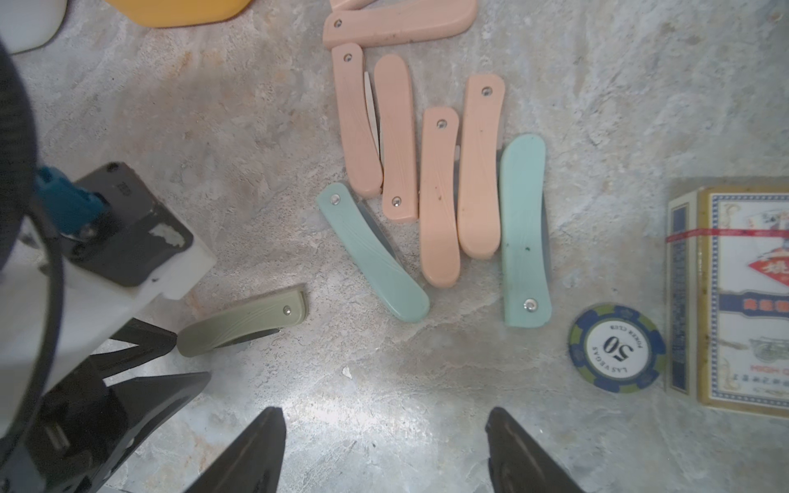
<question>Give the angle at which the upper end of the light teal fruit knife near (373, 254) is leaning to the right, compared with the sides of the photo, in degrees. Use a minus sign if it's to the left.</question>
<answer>-36</answer>
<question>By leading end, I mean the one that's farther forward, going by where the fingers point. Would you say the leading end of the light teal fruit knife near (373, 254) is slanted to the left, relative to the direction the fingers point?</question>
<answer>yes</answer>
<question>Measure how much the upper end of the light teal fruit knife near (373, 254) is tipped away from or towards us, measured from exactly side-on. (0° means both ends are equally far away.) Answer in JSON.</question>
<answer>{"direction": "away", "degrees": 19}</answer>
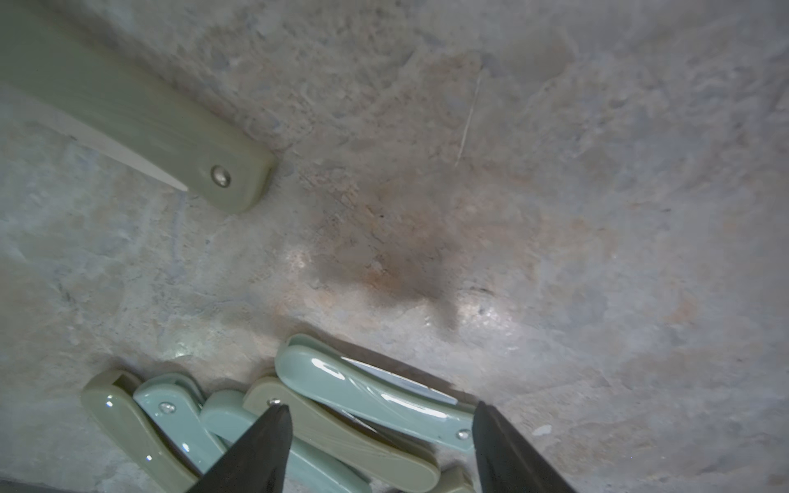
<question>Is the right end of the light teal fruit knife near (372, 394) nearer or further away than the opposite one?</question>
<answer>further away</answer>
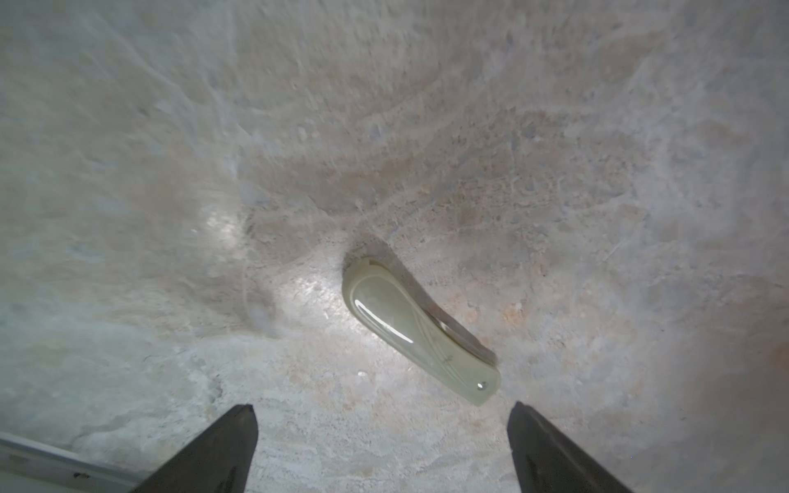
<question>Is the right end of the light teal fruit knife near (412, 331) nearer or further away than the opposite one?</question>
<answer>further away</answer>
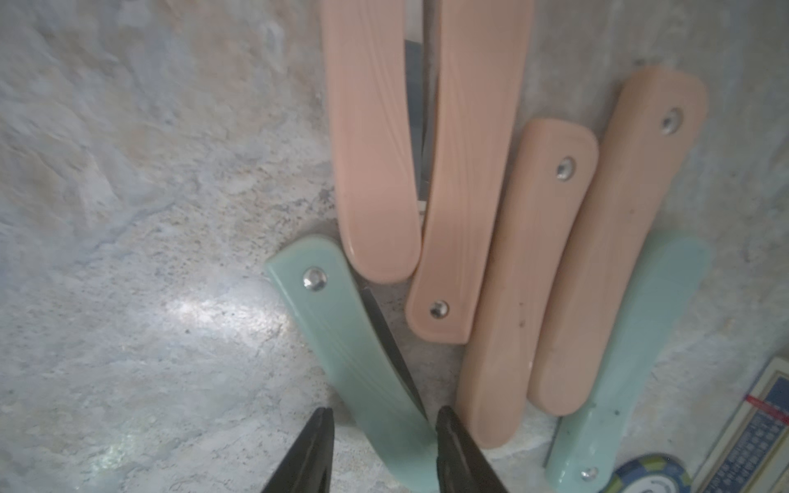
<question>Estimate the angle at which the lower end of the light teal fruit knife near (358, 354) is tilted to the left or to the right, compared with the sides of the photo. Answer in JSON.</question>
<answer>{"direction": "right", "degrees": 29}</answer>
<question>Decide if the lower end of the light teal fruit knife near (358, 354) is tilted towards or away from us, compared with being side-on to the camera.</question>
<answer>away</answer>
